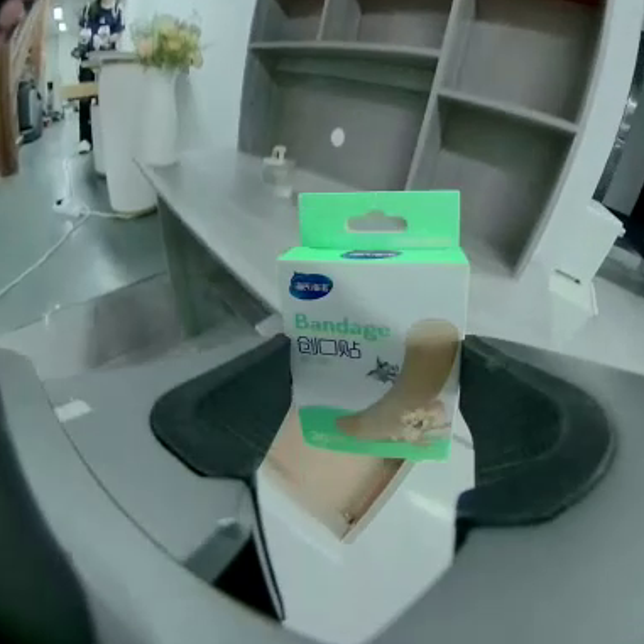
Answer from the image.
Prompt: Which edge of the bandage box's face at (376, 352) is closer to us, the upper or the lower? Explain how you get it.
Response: Normal (right, down, forward): (-0.28, 0.47, -0.84)
Result: upper

